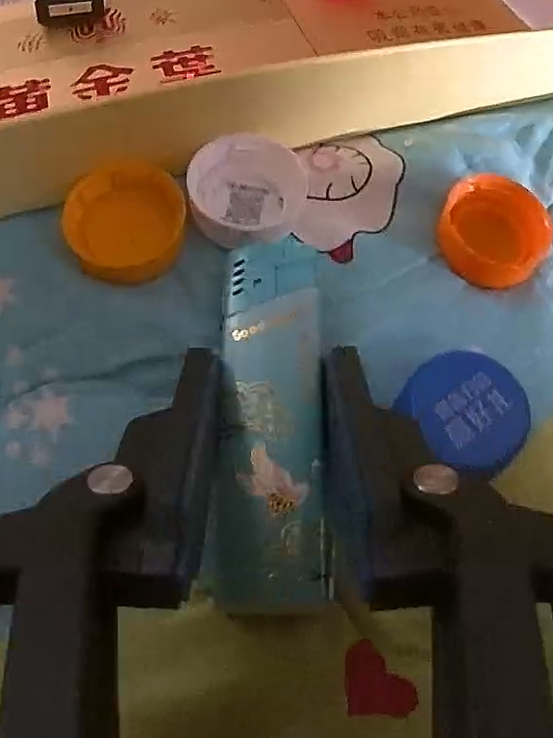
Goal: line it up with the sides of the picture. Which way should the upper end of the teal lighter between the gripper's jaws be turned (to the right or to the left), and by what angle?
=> turn it to the left by 1°
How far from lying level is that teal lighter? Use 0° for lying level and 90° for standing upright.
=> 3°
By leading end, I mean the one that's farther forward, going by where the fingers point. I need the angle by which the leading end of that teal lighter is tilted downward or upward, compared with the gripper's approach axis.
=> upward by 39°
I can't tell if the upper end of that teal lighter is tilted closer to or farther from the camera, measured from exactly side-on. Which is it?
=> farther from the camera
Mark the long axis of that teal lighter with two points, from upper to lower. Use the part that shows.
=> (272,240) and (268,615)
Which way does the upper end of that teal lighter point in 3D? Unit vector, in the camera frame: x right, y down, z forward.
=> (0.01, -0.93, 0.35)
